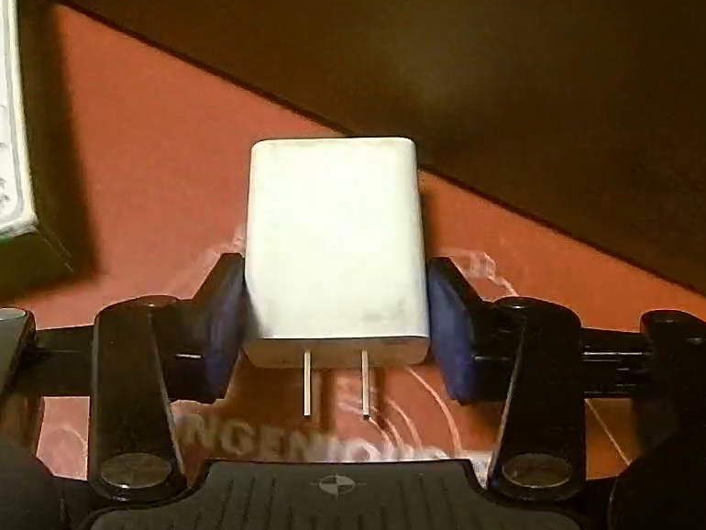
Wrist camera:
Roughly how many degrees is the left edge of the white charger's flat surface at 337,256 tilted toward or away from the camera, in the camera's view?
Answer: 2 deg away from the camera
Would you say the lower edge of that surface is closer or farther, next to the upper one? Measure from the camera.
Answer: Closer
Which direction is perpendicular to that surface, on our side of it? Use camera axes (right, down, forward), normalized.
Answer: (-0.01, -0.37, -0.93)
